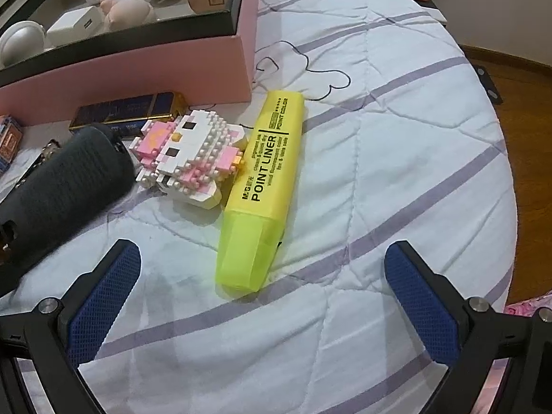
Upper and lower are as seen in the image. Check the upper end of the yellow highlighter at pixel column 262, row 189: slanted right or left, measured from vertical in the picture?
right
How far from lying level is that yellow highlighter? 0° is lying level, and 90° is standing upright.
2°
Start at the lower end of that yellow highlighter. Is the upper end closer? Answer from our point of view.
no
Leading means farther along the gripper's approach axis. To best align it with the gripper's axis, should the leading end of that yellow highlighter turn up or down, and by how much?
turn it down by 43°
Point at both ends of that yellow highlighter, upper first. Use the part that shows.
column 289, row 90 and column 235, row 289
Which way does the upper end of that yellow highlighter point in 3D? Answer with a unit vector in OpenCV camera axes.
x=0.21, y=-0.89, z=0.40
